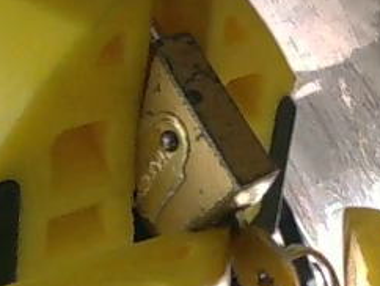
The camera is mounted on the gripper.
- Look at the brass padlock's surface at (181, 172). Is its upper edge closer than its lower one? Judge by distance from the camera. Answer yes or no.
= Yes.
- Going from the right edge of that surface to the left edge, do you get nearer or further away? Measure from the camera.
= Further away.
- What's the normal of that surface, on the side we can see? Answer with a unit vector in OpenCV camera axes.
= (-0.72, 0.30, -0.63)
